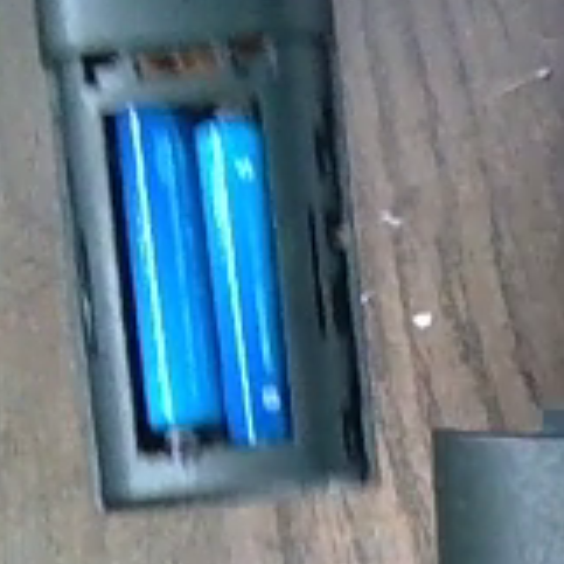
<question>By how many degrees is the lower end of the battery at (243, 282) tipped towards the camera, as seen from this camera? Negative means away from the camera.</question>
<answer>9</answer>
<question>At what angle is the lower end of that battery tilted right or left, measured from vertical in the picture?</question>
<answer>7 deg right.</answer>
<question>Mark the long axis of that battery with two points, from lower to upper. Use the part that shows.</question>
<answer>(262, 444) and (224, 113)</answer>
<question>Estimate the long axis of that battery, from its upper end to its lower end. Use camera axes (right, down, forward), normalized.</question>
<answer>x=0.08, y=0.99, z=-0.15</answer>
